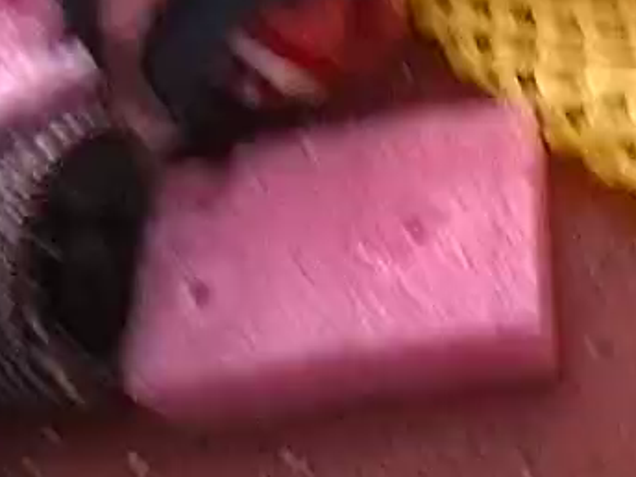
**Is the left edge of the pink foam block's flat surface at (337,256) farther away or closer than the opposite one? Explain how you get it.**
Normal (right, down, forward): x=-0.36, y=-0.49, z=-0.79
Result: farther away

